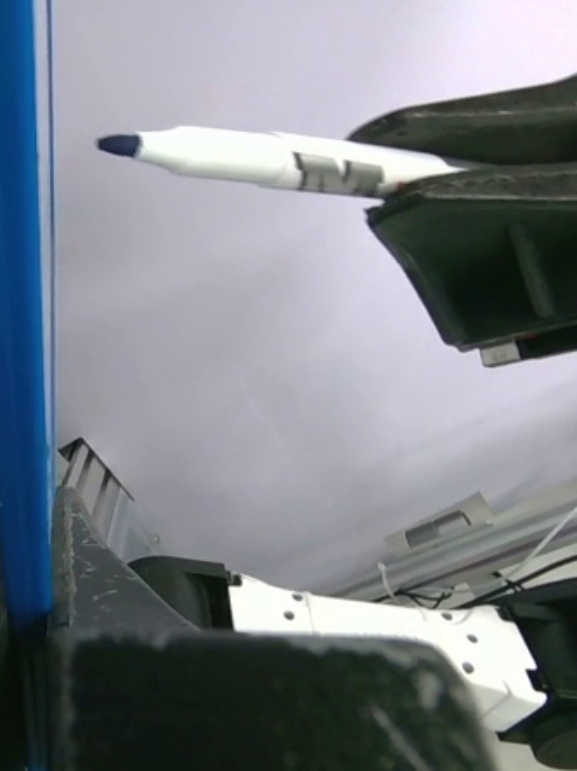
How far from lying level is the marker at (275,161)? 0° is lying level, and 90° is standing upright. 34 deg
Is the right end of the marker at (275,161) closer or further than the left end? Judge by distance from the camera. further
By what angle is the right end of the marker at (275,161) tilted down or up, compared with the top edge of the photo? 6 deg down
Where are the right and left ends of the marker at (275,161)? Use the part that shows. (472,181) and (97,144)
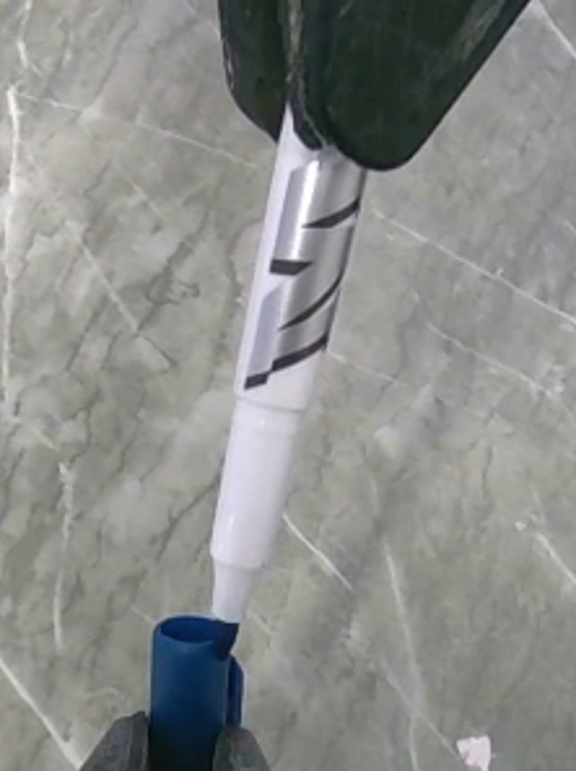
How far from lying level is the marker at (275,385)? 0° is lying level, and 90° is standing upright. 43 deg
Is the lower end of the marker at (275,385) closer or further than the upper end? further
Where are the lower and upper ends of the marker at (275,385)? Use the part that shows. (225,621) and (332,125)
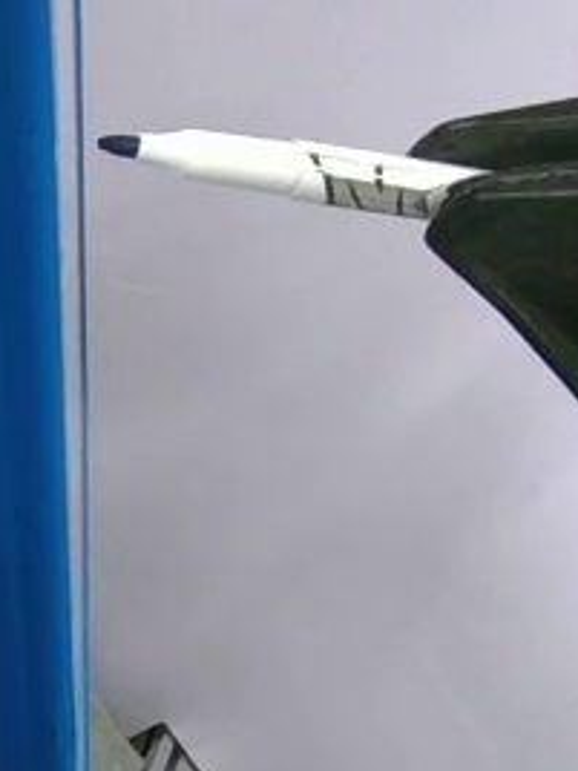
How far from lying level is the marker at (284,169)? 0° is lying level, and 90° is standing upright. 40 deg
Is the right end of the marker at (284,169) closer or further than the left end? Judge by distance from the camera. further
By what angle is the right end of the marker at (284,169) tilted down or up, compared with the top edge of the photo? 8 deg down
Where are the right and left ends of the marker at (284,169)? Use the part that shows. (473,197) and (99,141)
